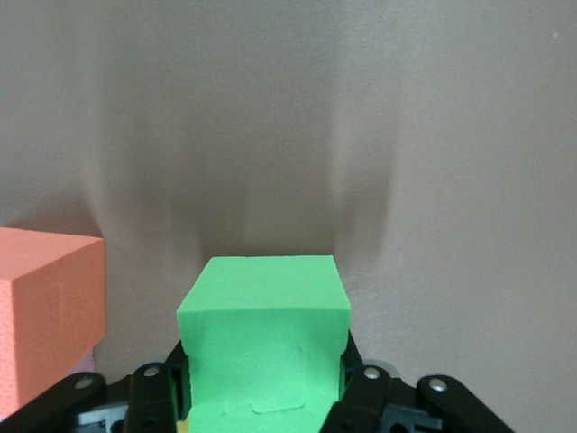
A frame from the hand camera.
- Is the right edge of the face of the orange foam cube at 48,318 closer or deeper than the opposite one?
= Deeper.
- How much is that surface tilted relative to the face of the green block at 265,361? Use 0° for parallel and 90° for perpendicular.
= 87 degrees.
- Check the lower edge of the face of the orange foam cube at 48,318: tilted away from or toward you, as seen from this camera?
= Away.
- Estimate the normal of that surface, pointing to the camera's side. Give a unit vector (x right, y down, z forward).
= [0.99, 0.09, -0.04]
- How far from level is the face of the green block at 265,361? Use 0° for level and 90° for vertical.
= 3 degrees.
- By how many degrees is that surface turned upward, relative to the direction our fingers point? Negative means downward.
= -7
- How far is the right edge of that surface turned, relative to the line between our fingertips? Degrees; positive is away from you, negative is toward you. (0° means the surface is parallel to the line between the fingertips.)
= 1
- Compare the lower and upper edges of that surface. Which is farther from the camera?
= Lower.
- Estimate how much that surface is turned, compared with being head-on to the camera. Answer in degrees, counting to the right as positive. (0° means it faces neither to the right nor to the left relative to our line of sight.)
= -3
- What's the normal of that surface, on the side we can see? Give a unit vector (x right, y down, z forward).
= [0.01, 0.19, -0.98]
